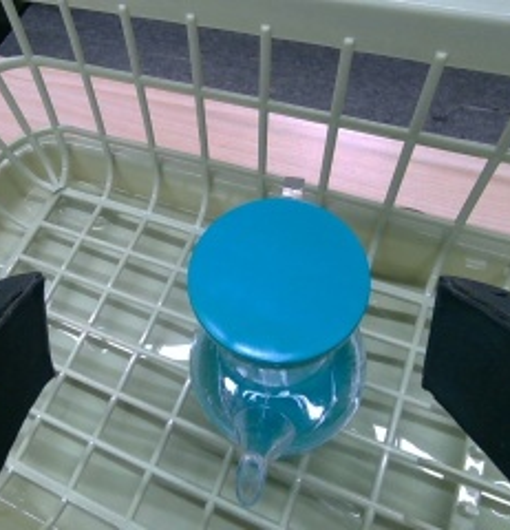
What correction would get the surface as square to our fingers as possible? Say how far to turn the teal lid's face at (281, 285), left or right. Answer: turn it 12 deg right
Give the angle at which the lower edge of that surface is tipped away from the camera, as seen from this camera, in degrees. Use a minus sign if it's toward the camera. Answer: -25
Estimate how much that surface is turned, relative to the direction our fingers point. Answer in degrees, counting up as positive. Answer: 45
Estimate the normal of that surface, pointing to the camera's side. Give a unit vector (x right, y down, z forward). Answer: (-0.02, -0.46, -0.89)
